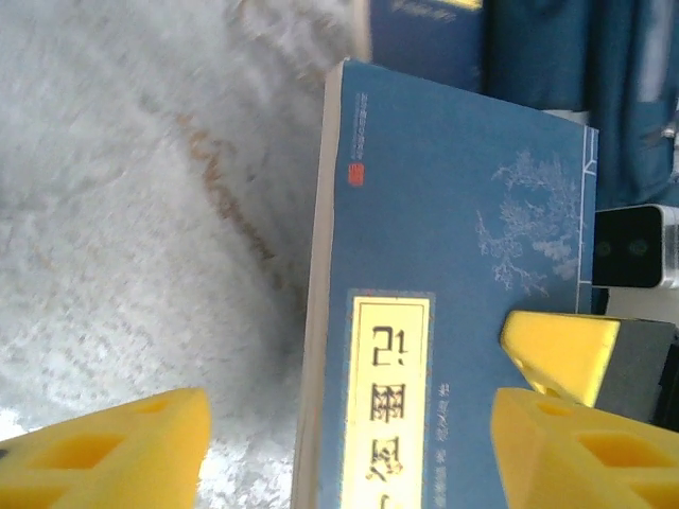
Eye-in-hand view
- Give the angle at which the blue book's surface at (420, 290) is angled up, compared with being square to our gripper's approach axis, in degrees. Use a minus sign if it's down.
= 26
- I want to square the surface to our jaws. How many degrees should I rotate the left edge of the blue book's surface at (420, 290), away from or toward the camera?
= turn it away from the camera by 23°
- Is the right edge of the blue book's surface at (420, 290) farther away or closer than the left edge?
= farther away
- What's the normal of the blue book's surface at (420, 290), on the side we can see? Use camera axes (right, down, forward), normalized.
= (0.37, -0.01, -0.93)
